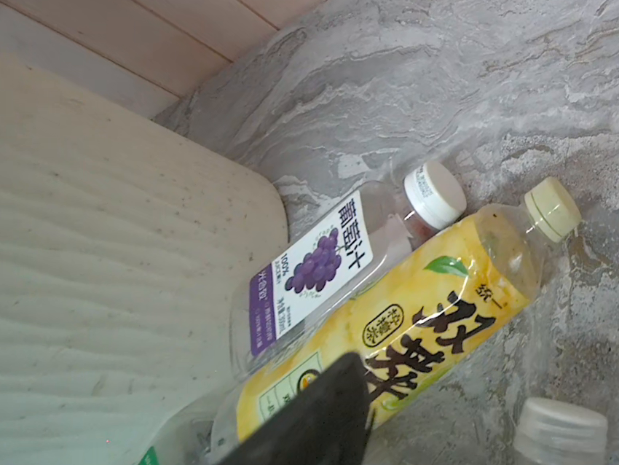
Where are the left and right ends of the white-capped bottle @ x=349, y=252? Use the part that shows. x=217, y=351 and x=452, y=174
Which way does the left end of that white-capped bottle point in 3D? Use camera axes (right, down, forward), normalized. [-0.66, 0.51, 0.54]
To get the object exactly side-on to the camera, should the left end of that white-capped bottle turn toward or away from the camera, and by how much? Turn it toward the camera by 33°.
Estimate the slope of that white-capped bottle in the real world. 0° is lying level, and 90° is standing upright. 1°.
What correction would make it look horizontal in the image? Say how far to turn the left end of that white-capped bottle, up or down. Turn it up by 37°.
